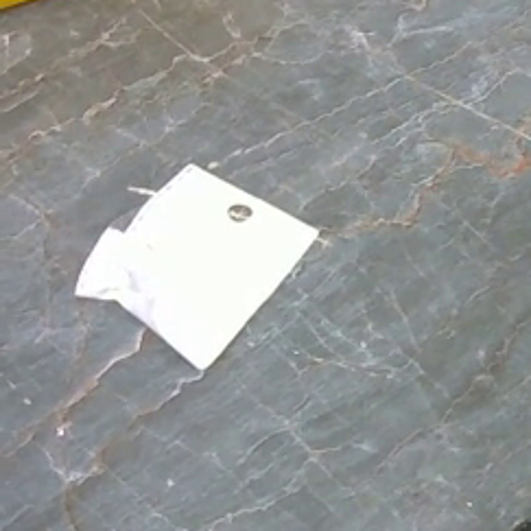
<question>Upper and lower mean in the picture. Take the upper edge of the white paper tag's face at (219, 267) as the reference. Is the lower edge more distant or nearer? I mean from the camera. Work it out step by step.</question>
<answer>Normal (right, down, forward): (0.02, -0.41, -0.91)
Result: Nearer</answer>
